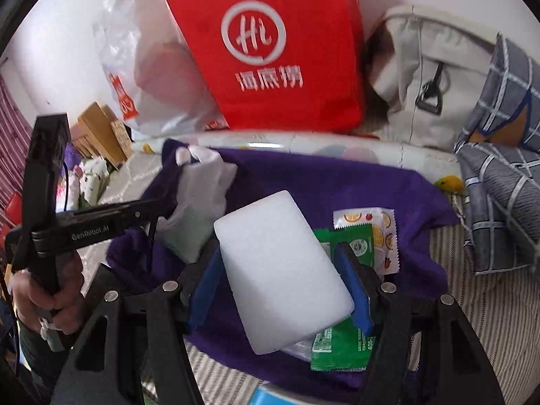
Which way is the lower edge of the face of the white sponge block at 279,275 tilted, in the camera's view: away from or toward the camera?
toward

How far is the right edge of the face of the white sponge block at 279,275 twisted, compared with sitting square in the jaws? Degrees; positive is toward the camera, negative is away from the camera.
8

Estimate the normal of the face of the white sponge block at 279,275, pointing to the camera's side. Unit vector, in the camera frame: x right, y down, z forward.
(-0.18, -0.60, -0.78)

